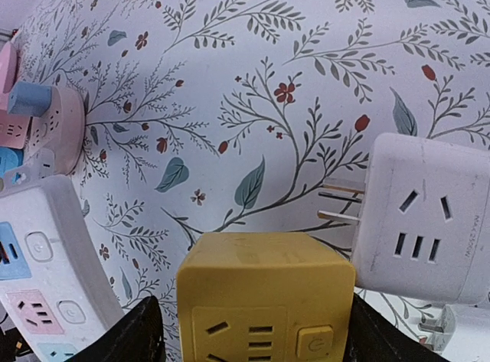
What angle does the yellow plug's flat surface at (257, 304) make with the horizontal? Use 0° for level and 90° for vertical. 27°
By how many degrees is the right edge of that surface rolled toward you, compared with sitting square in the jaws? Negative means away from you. -3
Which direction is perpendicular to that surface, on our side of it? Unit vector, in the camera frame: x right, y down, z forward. x=0.03, y=-0.05, z=-1.00
